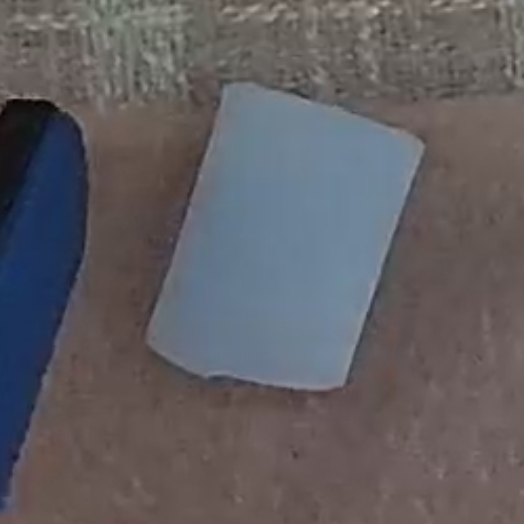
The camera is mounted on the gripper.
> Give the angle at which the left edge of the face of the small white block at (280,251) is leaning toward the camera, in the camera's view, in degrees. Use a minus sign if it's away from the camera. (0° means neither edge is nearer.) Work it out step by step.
Normal (right, down, forward): x=0.08, y=0.04, z=-1.00
Result: 5
